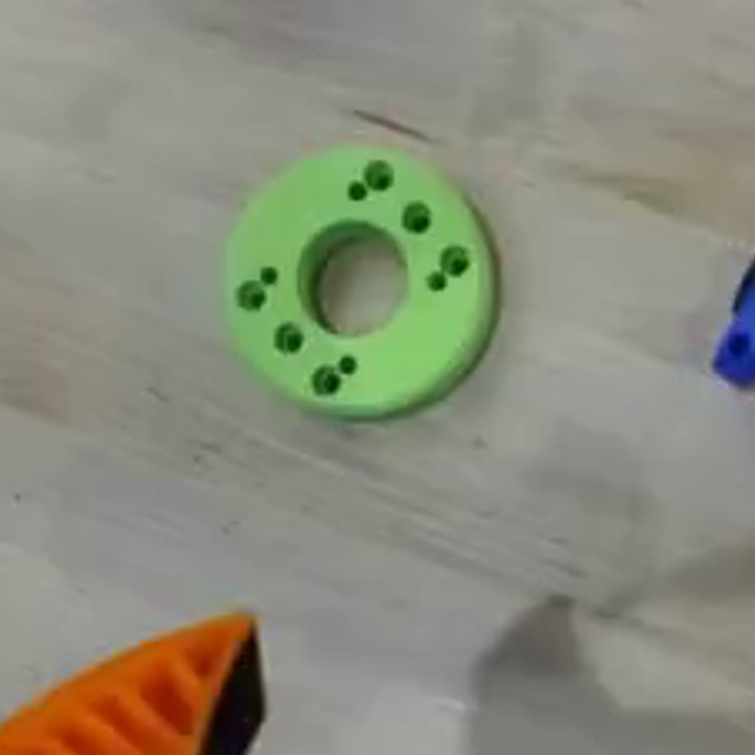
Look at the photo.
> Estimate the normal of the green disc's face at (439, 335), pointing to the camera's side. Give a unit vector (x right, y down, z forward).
[-0.23, -0.16, -0.96]
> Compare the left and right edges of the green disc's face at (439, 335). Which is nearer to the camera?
The right edge
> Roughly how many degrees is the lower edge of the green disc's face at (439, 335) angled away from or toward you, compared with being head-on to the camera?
11° toward me
